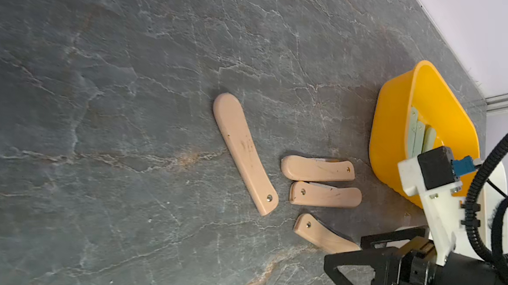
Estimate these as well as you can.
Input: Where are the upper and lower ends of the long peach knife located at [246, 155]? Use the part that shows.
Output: [221, 93] and [269, 213]
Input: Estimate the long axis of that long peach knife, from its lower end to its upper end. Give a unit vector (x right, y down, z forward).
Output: (-0.35, -0.93, -0.09)
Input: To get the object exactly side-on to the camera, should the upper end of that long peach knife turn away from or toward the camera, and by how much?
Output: turn it 7 degrees away from the camera
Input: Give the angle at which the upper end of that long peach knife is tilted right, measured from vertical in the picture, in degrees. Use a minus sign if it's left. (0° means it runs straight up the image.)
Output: -22
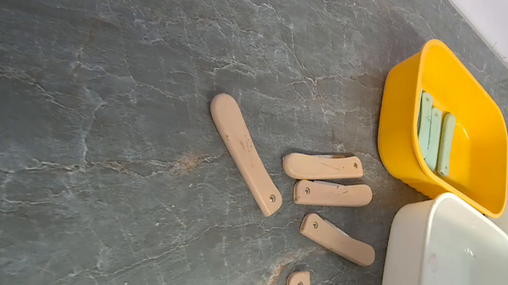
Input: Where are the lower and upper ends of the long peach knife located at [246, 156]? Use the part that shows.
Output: [274, 213] and [215, 95]
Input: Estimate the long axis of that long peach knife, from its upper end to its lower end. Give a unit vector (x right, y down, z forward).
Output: (0.44, 0.89, 0.09)
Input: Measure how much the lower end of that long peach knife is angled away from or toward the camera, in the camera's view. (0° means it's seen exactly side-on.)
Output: 7 degrees away
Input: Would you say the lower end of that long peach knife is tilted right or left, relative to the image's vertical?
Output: right
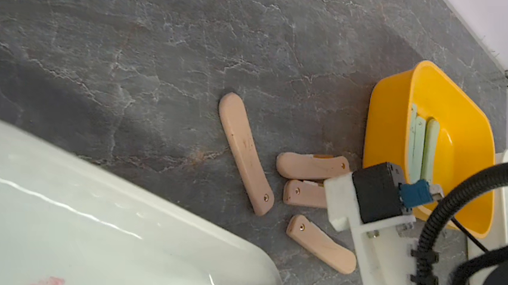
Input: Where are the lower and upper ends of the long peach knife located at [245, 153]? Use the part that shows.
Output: [265, 214] and [226, 94]
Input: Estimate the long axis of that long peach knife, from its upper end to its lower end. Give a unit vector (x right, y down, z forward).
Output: (0.32, 0.93, 0.21)
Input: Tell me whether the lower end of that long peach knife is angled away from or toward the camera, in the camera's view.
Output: away
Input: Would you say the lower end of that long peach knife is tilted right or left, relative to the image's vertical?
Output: right
